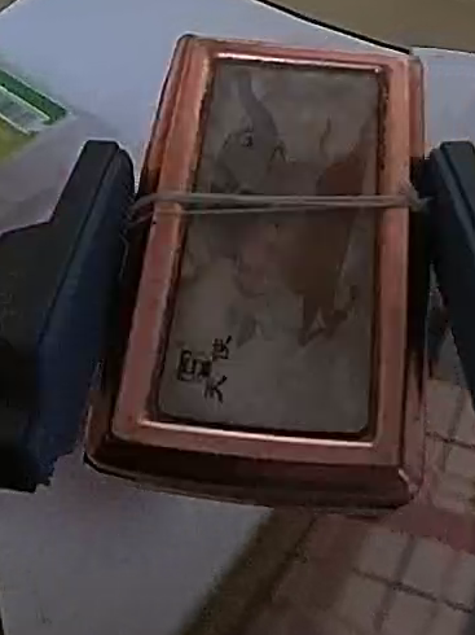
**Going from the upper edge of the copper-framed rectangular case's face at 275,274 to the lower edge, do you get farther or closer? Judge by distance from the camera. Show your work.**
Normal (right, down, forward): (-0.02, -0.37, -0.93)
Result: Closer

